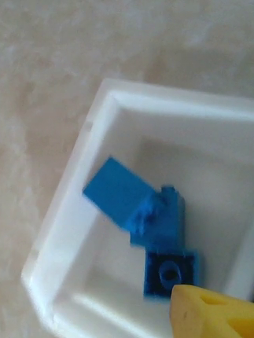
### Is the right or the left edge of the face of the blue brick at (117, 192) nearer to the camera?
the right edge

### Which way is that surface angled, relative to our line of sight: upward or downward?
upward

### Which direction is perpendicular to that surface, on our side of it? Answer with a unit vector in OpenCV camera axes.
[-0.27, -0.29, -0.92]

